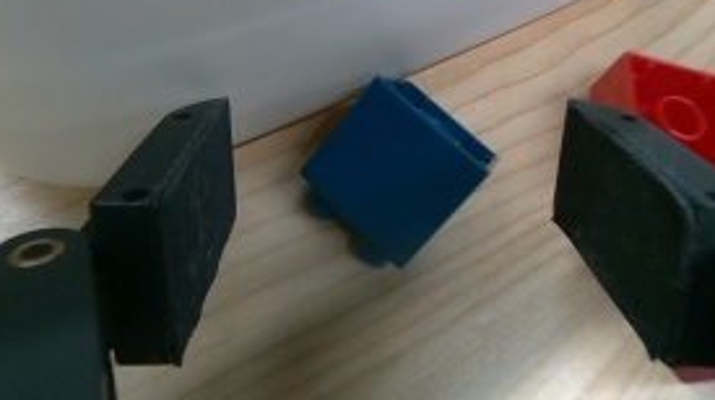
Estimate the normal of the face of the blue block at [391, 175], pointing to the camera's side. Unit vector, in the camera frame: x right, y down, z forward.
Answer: (-0.26, 0.20, -0.94)
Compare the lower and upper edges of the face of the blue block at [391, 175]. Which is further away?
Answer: the lower edge
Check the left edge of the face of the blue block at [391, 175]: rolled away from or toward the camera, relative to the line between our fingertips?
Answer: away
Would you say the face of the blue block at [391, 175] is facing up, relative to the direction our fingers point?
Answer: yes
